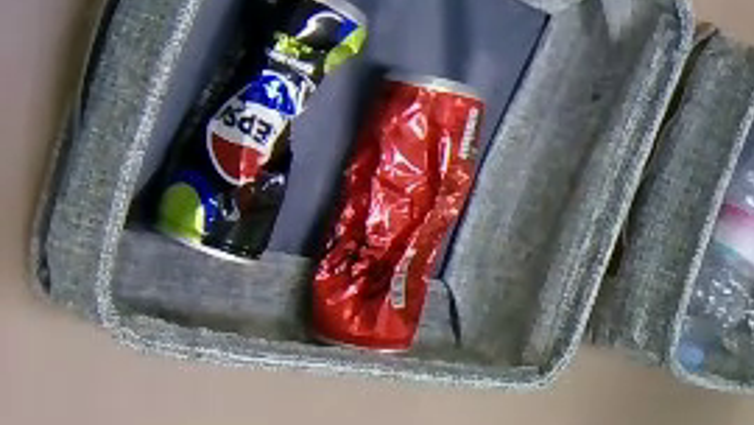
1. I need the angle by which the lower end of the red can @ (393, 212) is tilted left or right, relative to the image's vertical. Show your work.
Ends: lower (354, 347); upper (439, 78)
Result: 18 degrees left.
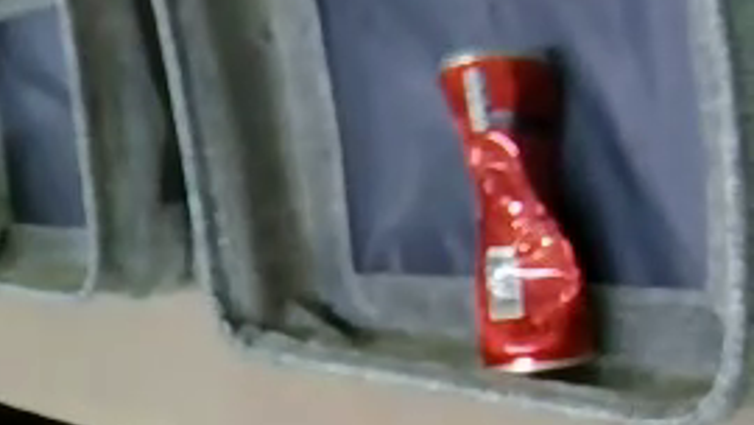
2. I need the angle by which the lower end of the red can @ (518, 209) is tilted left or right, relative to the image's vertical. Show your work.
Ends: lower (538, 371); upper (488, 49)
Result: 9 degrees right.
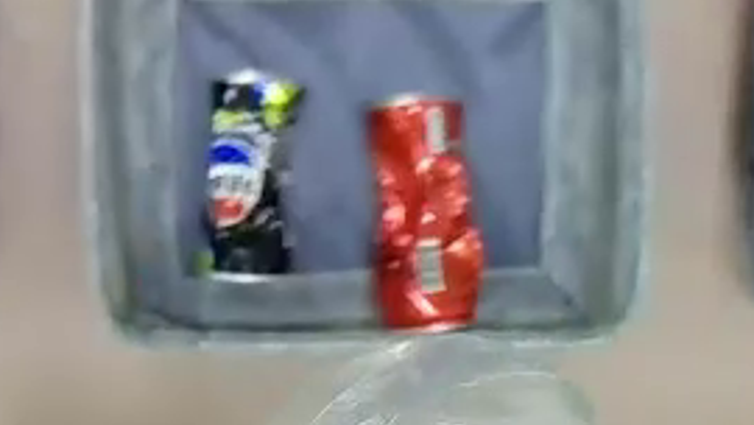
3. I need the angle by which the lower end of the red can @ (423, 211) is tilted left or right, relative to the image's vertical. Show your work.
Ends: lower (436, 328); upper (411, 96)
Result: 6 degrees right.
